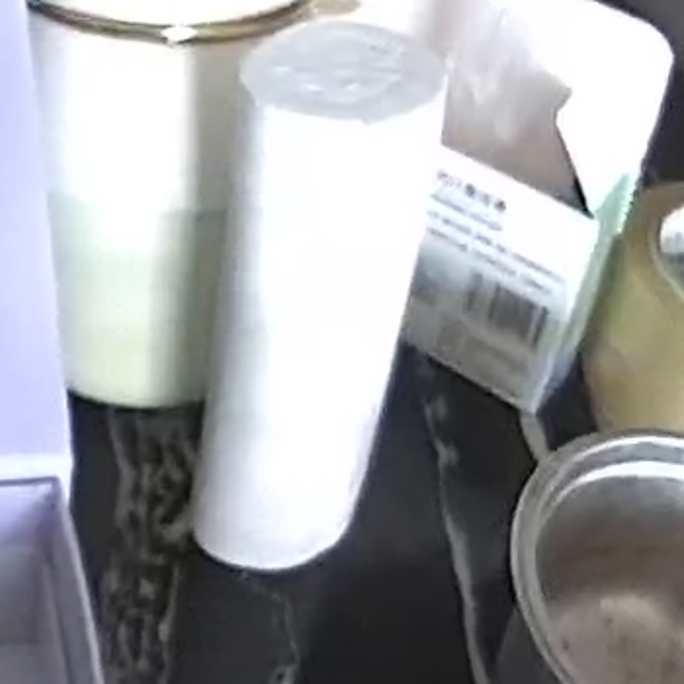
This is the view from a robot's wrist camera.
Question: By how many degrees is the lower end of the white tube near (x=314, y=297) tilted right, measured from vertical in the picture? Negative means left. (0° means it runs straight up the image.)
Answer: -9

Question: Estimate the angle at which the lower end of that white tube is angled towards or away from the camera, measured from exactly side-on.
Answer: 37 degrees away from the camera.

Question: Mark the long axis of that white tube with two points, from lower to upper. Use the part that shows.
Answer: (x=262, y=572) and (x=347, y=20)

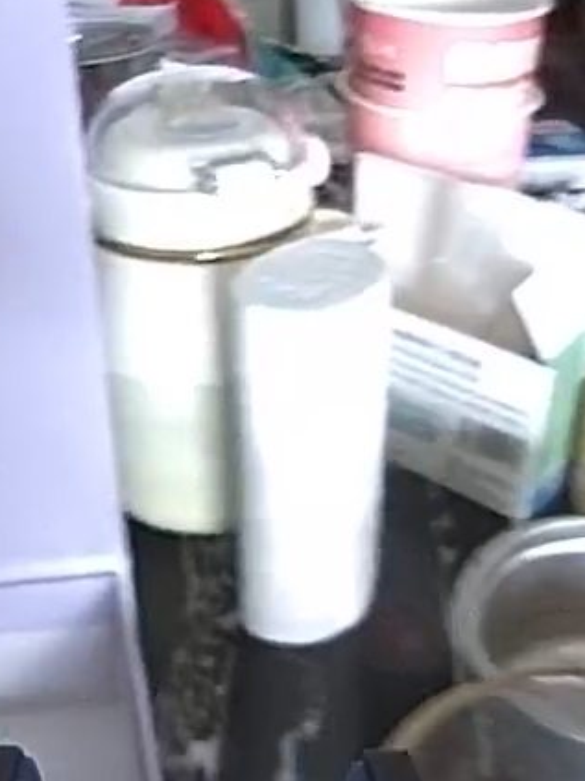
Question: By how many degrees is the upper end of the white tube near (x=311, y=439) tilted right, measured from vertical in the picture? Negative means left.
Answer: 2

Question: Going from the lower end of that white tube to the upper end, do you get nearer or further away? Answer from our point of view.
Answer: Nearer.

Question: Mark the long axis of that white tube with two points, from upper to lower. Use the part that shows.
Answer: (x=316, y=234) and (x=303, y=644)

